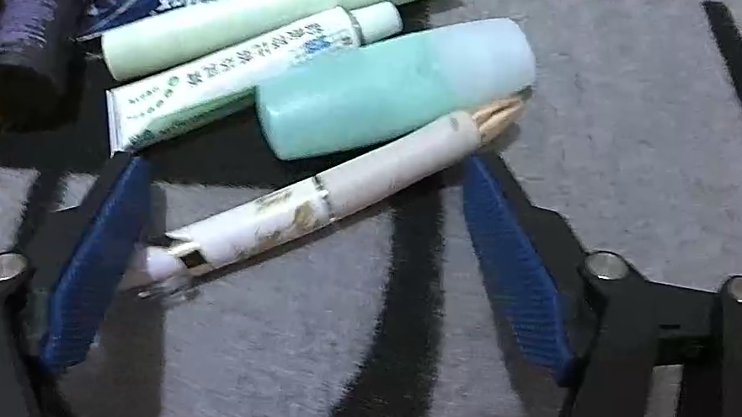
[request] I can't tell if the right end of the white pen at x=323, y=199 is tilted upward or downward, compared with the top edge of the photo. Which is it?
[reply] up
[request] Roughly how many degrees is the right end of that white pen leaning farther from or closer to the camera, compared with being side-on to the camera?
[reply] farther by 6 degrees
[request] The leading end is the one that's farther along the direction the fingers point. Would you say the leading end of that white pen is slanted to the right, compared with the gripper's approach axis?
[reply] yes
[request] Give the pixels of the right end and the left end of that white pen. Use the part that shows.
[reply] x=522, y=100 and x=115, y=280
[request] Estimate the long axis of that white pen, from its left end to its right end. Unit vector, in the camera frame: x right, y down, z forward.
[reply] [0.89, -0.42, 0.17]
